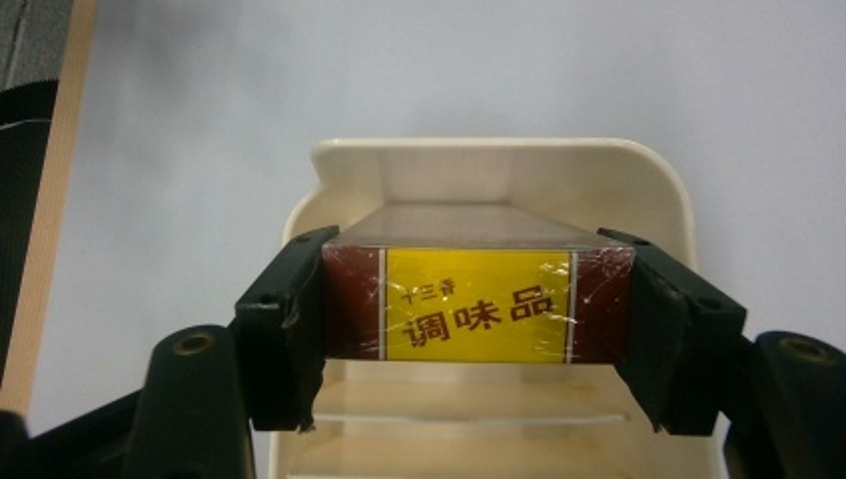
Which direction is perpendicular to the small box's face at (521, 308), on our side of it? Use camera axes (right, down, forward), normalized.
[0.04, 0.22, -0.97]
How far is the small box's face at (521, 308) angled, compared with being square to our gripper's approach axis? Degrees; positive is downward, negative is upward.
-5
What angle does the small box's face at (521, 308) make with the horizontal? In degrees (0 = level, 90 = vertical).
22 degrees.
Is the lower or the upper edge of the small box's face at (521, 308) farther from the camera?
The lower edge.
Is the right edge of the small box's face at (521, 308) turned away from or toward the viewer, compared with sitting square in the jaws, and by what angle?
Away from the viewer by 2 degrees.
